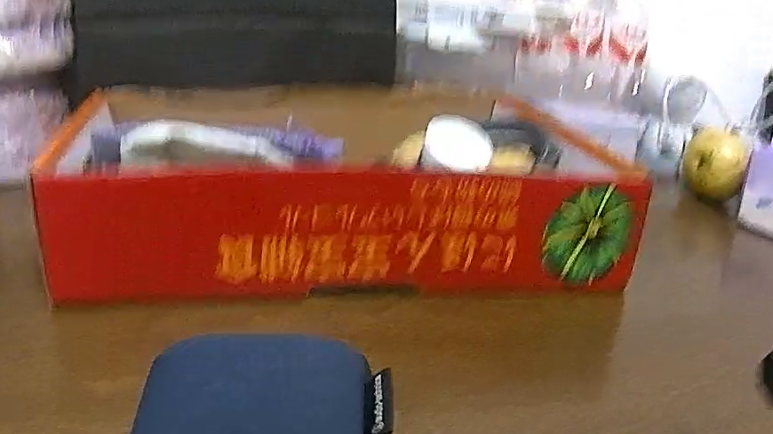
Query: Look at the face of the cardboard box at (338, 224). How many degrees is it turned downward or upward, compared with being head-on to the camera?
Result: downward by 24°
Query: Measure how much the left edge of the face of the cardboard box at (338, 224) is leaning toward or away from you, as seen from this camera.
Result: toward me by 11°
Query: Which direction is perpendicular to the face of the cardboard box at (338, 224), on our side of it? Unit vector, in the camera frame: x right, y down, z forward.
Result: (0.24, 0.39, -0.89)
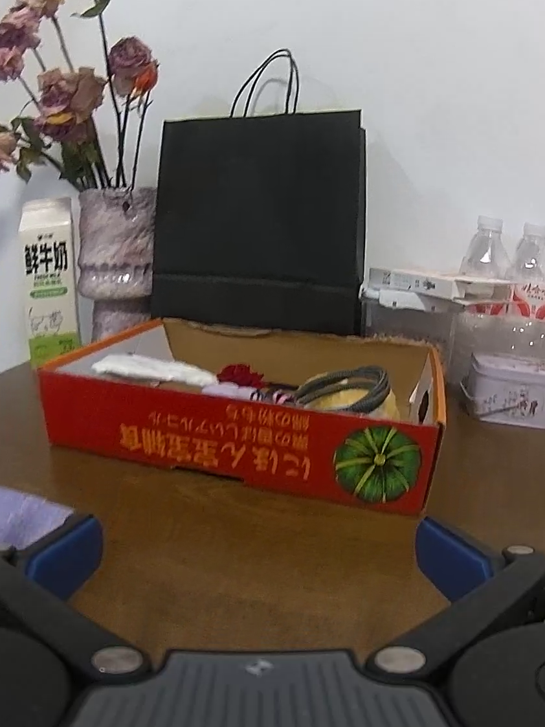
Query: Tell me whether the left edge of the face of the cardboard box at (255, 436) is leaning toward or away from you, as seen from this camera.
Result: away from me
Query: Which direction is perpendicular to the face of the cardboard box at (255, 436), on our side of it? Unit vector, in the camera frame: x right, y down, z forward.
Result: (-0.29, 0.30, -0.91)
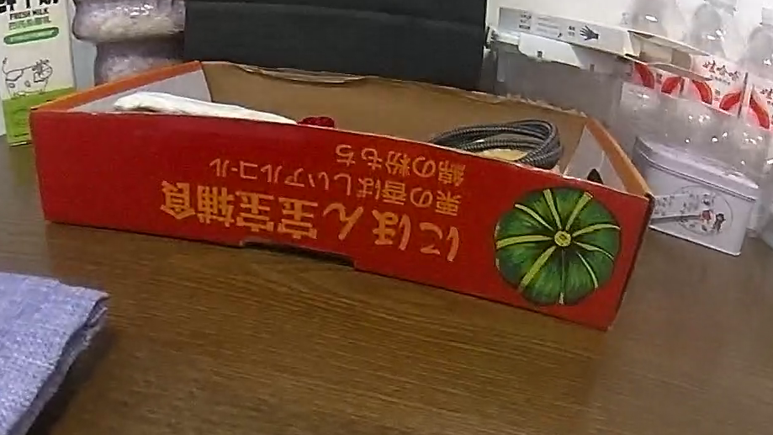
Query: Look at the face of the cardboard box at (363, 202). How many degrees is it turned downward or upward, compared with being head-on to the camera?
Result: downward by 20°
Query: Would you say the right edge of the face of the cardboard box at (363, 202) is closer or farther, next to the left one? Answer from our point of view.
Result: closer
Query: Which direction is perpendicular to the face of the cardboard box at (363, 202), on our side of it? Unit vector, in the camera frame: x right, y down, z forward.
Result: (-0.19, 0.36, -0.91)
